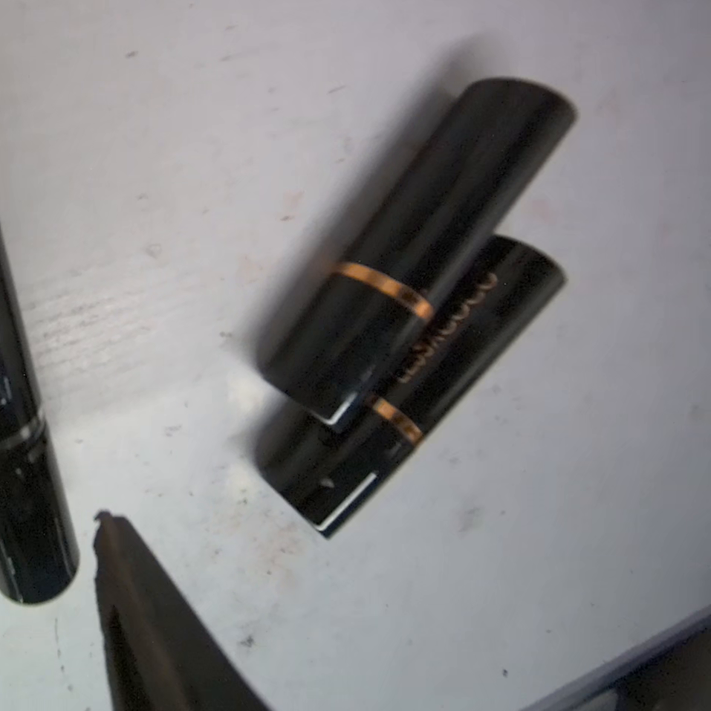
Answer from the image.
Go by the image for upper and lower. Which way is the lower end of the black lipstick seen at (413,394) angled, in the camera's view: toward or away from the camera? Toward.
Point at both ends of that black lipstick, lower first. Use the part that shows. (301,513) and (546,254)
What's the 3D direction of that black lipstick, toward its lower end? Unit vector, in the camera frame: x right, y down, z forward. x=-0.62, y=0.76, z=-0.21
